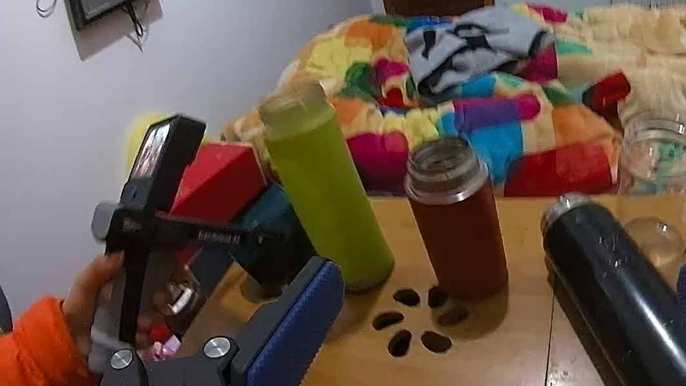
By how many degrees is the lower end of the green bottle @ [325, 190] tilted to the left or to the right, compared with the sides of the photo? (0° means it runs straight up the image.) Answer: right by 24 degrees
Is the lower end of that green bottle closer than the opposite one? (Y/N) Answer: N
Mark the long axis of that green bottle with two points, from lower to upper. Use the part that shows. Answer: [372, 287] and [286, 90]
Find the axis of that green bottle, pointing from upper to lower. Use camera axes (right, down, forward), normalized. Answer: x=0.34, y=0.81, z=0.48
